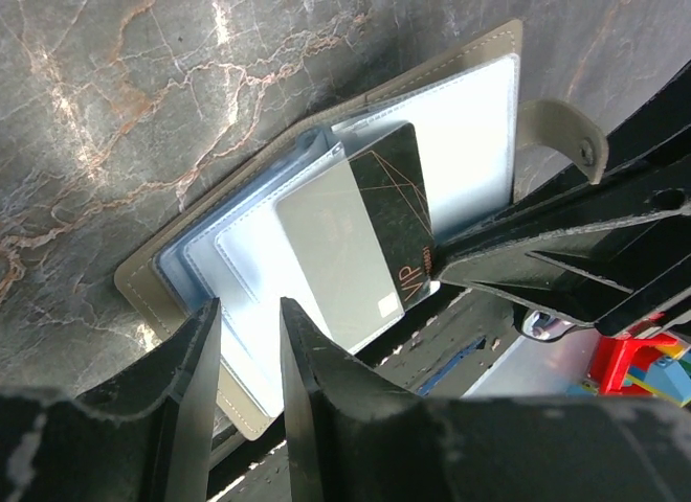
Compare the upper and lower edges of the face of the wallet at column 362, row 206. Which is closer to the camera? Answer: The upper edge
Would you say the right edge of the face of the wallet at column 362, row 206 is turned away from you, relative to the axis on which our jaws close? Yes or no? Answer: Yes
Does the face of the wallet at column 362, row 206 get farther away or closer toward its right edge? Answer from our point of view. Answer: Farther away
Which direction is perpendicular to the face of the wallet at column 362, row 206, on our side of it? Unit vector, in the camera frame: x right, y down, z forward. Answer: [0.55, 0.47, -0.69]
